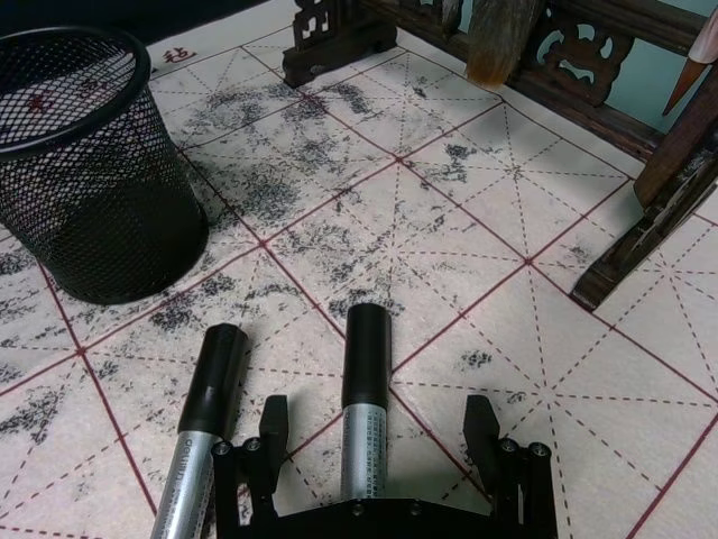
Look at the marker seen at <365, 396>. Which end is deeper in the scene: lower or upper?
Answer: the upper end
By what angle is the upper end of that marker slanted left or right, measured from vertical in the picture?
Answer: 2 deg right
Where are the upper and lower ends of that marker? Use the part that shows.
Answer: <369, 303> and <361, 500>
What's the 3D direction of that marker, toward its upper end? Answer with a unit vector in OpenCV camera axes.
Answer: (0.05, -0.83, 0.56)
